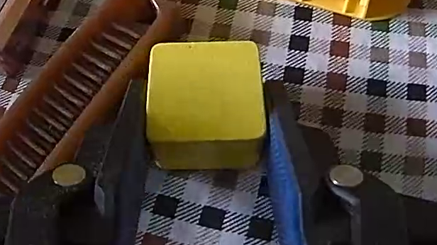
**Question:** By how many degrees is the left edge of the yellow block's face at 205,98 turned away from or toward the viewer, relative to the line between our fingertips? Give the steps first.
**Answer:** Normal (right, down, forward): (0.00, -0.34, -0.94)
Line between the fingertips: (1.00, 0.00, 0.04)
Result: 2 degrees away from the viewer

